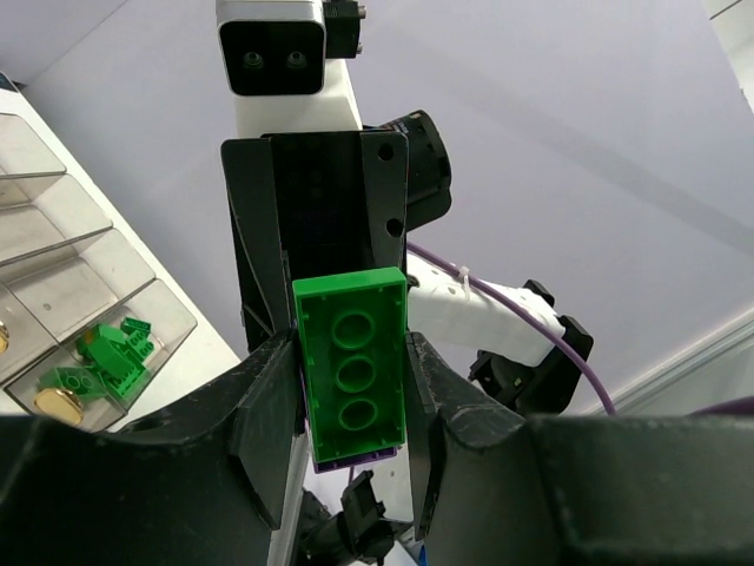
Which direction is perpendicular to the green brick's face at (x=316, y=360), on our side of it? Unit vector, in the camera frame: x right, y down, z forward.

x=0.23, y=0.42, z=-0.88

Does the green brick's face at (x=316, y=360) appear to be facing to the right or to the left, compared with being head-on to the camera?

right

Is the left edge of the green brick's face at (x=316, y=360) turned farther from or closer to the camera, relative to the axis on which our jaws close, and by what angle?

13 degrees closer

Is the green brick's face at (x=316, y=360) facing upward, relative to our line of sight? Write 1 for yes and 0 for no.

0

